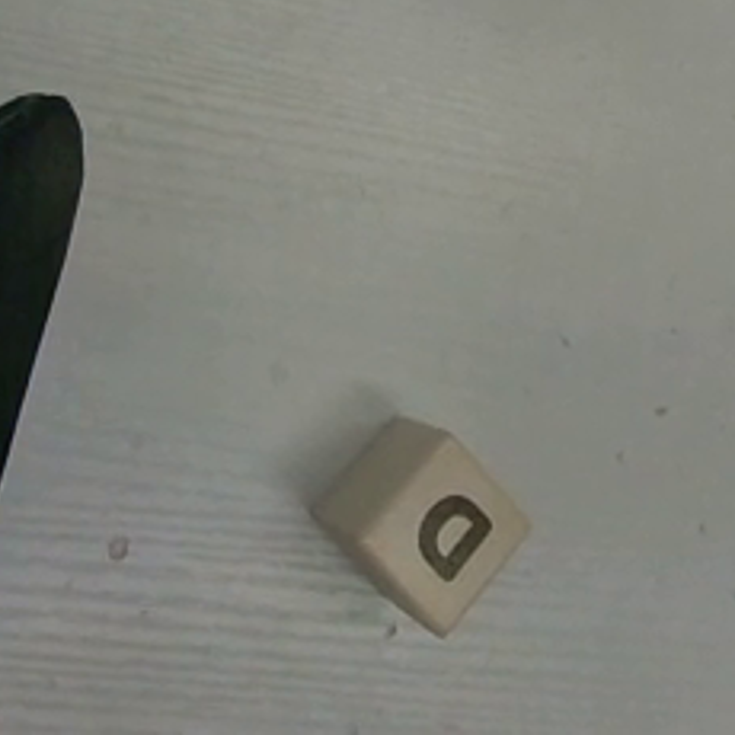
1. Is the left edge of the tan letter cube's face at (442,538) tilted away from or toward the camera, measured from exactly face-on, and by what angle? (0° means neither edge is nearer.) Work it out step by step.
Normal (right, down, forward): [0.33, 0.07, -0.94]
Result: toward the camera by 23 deg
